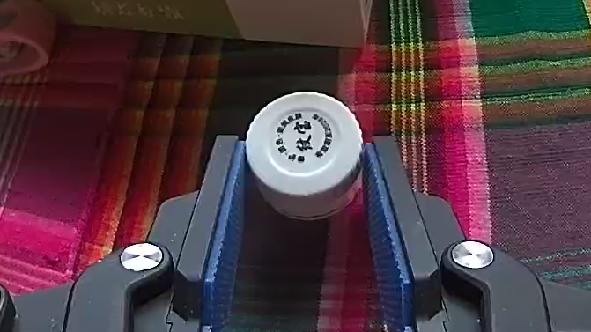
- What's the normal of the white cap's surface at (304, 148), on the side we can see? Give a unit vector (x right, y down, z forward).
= [-0.12, -0.40, -0.91]
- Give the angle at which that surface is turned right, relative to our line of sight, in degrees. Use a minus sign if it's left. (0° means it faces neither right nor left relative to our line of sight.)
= -7
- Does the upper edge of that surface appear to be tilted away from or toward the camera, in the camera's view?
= away
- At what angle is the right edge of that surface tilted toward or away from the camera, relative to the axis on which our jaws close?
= 7 degrees toward
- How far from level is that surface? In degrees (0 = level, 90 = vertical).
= 4 degrees
